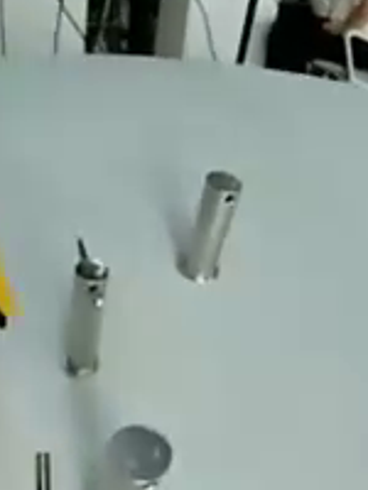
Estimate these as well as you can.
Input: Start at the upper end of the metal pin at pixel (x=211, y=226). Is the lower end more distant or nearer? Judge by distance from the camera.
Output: more distant
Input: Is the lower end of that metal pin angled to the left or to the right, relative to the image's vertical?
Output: left
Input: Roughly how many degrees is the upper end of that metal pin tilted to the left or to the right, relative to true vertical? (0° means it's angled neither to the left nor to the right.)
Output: 1 degree right
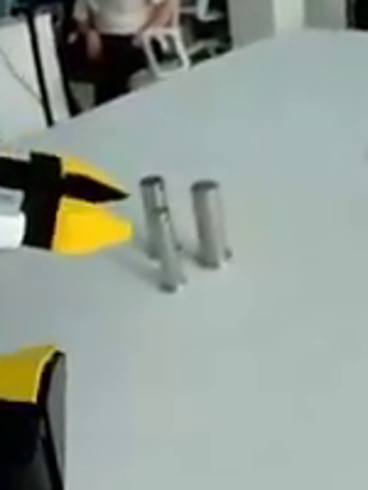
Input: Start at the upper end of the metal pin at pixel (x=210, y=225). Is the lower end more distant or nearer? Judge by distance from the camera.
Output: more distant
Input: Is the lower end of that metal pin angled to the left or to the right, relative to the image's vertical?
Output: right
